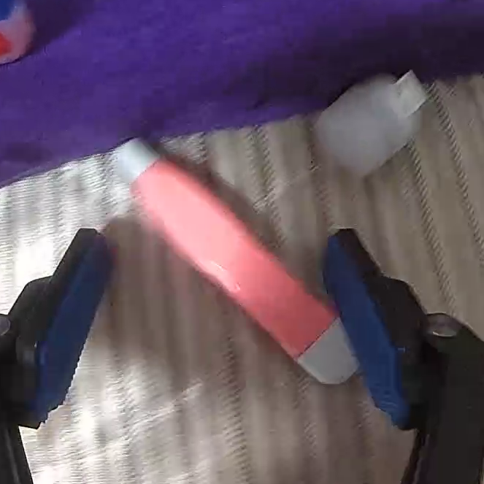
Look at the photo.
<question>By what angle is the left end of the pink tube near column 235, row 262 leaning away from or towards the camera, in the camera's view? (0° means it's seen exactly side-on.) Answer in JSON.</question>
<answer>{"direction": "away", "degrees": 3}</answer>
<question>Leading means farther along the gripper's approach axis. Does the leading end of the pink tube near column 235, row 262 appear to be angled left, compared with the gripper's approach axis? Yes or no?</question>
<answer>Yes</answer>
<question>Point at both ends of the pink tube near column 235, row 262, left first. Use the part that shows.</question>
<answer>column 121, row 146 and column 354, row 372</answer>
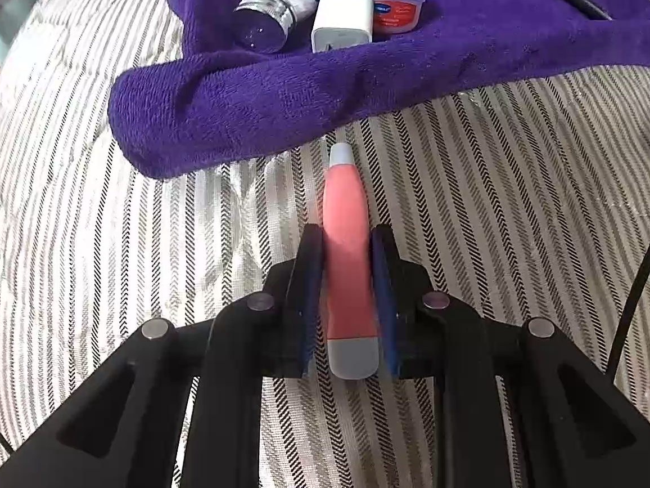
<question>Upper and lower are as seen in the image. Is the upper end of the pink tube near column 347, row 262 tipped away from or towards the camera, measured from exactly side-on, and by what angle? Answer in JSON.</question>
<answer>{"direction": "away", "degrees": 9}</answer>
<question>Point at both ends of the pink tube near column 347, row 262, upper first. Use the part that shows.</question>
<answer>column 340, row 143 and column 354, row 379</answer>
